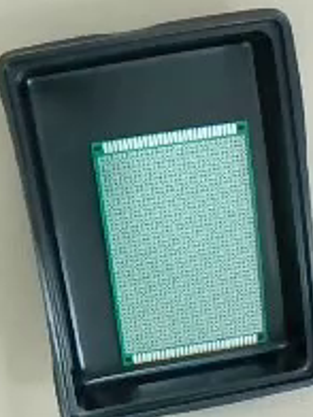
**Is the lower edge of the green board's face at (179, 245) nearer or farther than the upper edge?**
Farther

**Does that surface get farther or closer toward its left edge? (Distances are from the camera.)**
Closer

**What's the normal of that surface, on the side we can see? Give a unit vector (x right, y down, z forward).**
x=0.14, y=0.20, z=-0.97

